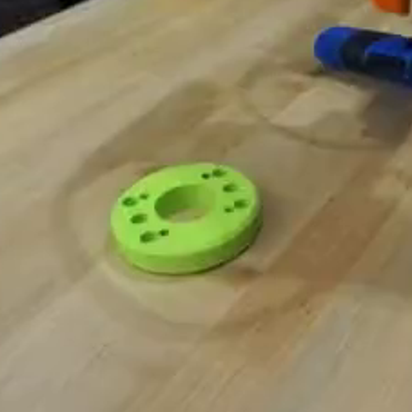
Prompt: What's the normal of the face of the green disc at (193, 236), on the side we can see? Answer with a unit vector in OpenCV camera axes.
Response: [-0.15, -0.76, -0.63]

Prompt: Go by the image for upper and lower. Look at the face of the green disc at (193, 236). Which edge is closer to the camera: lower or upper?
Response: the lower edge

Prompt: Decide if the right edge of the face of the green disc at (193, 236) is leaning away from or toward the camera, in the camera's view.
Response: toward the camera

